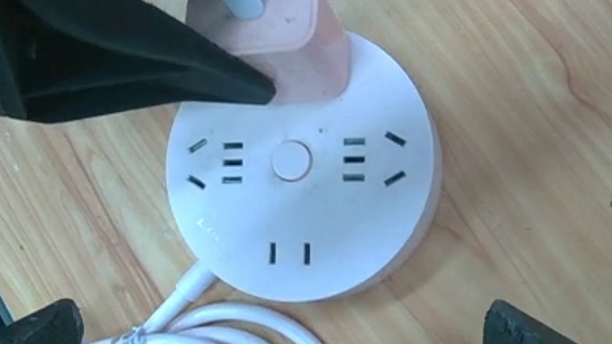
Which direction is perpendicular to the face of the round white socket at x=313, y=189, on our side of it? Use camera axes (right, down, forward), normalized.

x=-0.28, y=-0.12, z=-0.95

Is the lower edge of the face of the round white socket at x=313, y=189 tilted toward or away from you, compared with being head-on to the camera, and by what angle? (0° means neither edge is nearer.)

toward me by 6°

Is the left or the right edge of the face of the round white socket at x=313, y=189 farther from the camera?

the left edge

